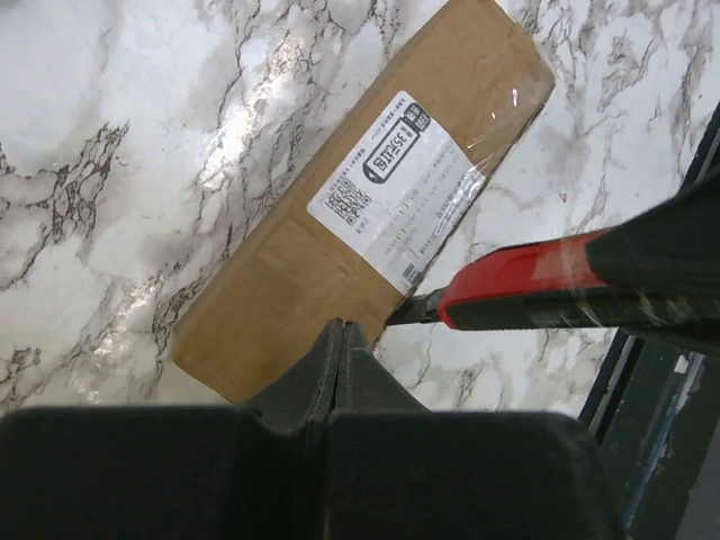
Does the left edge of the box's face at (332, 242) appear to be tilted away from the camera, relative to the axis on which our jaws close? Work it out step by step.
Normal (right, down, forward): x=0.34, y=-0.02, z=-0.94
Line between the fingertips: x=1.00, y=0.00, z=-0.01
Result: no
